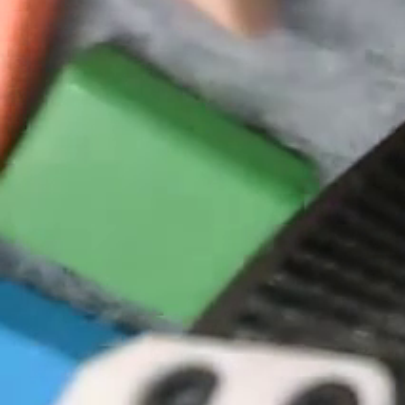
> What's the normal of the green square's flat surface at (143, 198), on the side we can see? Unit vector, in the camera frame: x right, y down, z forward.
x=-0.40, y=0.66, z=-0.64
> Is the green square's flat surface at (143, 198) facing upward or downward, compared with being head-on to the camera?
Down.
